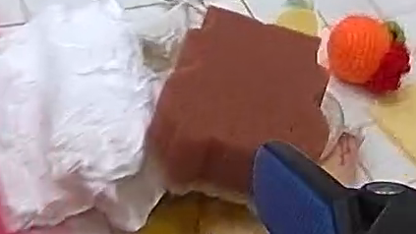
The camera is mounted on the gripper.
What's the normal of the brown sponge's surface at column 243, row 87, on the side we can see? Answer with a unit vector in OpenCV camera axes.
[0.22, -0.77, -0.60]

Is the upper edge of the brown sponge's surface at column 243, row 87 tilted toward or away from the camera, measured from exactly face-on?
away from the camera

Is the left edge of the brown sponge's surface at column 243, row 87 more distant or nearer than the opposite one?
nearer

